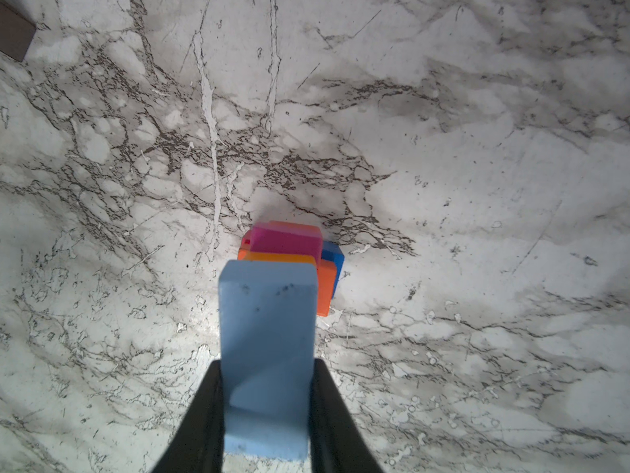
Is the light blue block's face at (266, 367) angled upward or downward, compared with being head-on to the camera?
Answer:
down
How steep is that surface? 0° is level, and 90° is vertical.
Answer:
3 degrees
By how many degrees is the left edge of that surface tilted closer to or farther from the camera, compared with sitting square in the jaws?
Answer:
5 degrees farther
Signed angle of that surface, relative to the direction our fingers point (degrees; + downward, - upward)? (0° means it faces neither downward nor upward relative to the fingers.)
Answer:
-17
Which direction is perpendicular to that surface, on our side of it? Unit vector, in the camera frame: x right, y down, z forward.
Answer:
(0.08, 0.22, -0.97)
